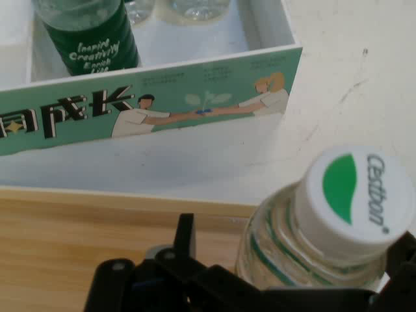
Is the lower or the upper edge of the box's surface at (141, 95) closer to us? The upper edge.
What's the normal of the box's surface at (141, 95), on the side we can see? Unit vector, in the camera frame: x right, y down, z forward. x=0.16, y=0.87, z=-0.47
